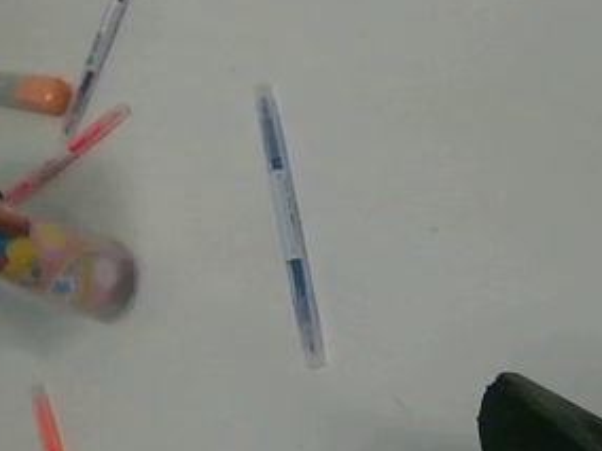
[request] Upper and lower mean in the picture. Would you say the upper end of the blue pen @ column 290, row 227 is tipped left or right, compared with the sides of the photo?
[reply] left
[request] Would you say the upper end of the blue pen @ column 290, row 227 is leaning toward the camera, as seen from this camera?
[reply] no
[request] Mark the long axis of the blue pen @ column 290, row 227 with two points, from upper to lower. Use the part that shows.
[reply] column 262, row 85 and column 317, row 367
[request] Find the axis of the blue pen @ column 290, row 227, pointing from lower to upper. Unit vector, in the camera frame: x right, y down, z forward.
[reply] x=-0.18, y=-0.91, z=0.36
